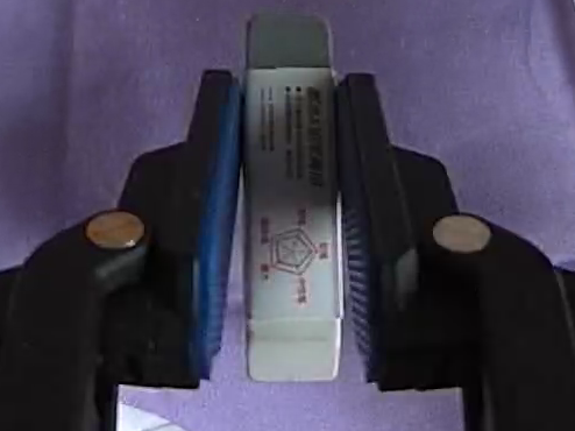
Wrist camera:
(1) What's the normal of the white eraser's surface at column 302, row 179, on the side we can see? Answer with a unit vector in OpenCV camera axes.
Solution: x=0.00, y=-0.11, z=-0.99
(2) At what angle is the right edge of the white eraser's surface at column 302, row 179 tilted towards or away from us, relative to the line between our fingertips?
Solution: 0°
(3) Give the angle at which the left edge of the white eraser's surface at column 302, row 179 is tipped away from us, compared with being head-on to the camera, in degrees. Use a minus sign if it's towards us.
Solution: -1
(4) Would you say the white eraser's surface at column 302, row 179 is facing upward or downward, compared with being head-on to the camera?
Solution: up
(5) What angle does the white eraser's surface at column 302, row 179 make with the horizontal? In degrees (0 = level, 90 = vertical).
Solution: 17°
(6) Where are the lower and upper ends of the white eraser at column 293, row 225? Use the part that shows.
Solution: column 294, row 381 and column 293, row 66
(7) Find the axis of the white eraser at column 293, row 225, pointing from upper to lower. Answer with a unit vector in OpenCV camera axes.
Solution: x=0.00, y=1.00, z=-0.06
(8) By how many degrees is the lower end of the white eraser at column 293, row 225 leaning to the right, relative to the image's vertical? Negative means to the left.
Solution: 0
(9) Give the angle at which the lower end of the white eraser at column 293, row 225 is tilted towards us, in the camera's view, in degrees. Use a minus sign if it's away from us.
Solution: 3
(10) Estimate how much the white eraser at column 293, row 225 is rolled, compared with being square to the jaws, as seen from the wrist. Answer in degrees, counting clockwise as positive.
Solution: 0
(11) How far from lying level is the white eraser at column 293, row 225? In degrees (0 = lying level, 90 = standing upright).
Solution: 7°
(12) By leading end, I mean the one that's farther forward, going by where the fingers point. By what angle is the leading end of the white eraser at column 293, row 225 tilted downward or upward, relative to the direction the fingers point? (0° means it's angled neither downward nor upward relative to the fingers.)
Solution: 47° up
